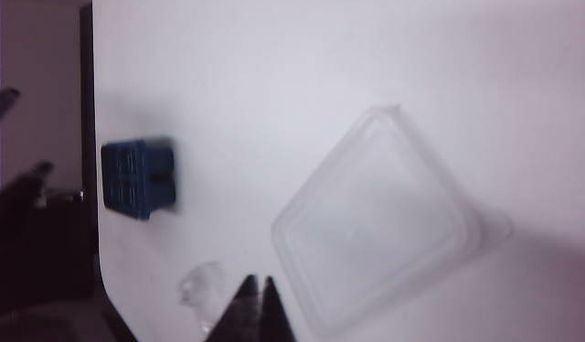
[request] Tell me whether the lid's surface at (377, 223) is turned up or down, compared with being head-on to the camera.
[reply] Down
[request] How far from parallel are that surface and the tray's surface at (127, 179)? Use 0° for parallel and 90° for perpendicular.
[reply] 4°
